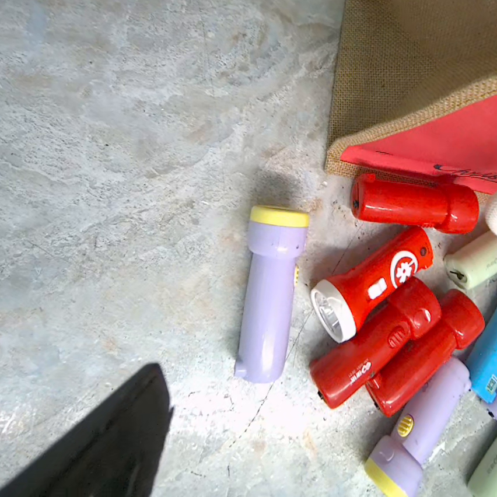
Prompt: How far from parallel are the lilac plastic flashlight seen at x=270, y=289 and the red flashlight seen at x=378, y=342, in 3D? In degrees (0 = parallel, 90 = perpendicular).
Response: 55°.

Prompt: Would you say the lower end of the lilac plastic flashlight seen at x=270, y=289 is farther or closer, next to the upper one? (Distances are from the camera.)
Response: Farther.

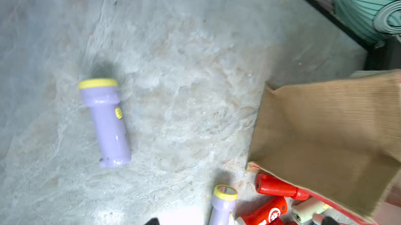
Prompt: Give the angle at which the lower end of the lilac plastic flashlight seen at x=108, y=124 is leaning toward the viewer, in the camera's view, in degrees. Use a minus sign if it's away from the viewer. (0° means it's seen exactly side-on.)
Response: -4

